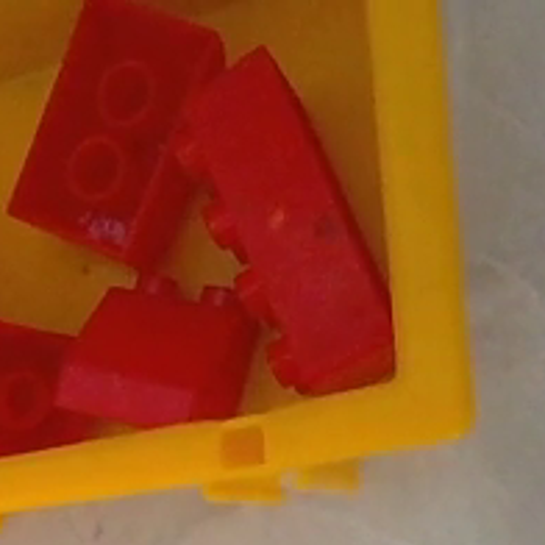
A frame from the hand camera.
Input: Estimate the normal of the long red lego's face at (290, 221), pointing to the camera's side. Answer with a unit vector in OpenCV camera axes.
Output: (-0.24, -0.19, -0.95)
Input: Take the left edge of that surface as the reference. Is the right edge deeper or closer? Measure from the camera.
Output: Closer
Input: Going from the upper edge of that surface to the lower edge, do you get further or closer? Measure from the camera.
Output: Closer
